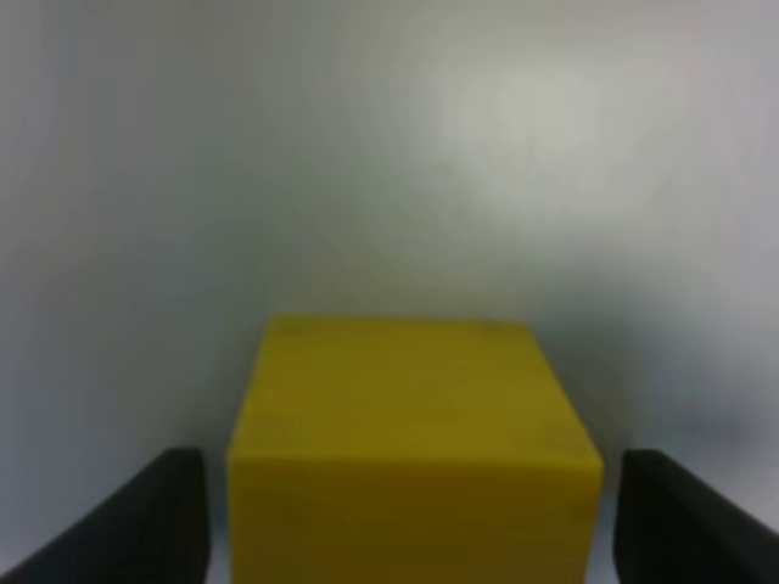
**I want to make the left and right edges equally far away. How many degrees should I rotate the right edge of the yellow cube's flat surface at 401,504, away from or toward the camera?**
turn it toward the camera by 2°

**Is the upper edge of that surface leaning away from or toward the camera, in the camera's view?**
toward

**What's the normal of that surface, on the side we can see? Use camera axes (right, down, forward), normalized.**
x=0.01, y=0.34, z=-0.94

